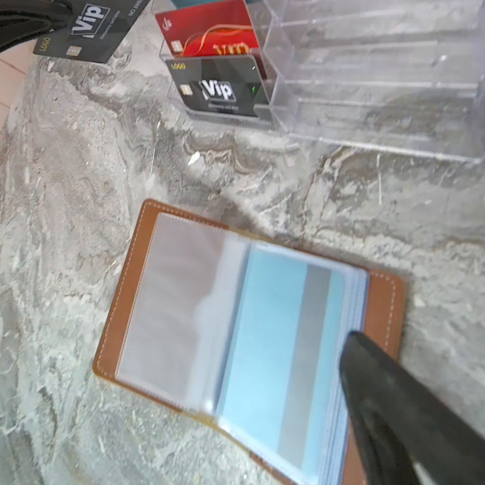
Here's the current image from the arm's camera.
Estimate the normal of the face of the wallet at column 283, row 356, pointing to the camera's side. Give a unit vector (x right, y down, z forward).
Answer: [-0.51, -0.18, -0.84]
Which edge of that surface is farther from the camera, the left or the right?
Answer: left
